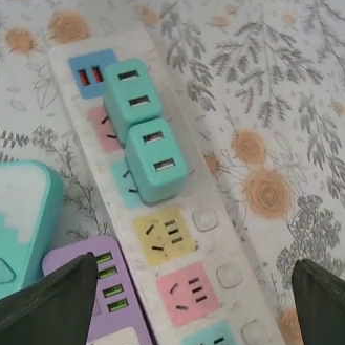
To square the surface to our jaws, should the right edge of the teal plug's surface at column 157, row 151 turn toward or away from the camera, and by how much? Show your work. Normal (right, down, forward): (0.14, -0.34, -0.93)
Line between the fingertips: (1.00, 0.00, -0.07)
Result: turn it 12° toward the camera
